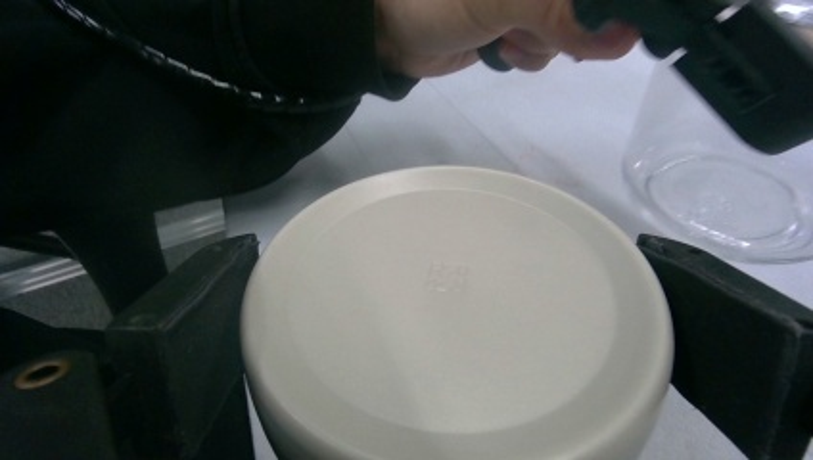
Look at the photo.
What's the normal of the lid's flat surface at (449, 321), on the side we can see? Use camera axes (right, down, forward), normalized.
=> [-0.04, -0.70, -0.72]
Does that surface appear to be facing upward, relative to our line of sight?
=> yep
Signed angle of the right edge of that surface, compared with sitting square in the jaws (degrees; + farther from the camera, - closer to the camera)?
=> -3
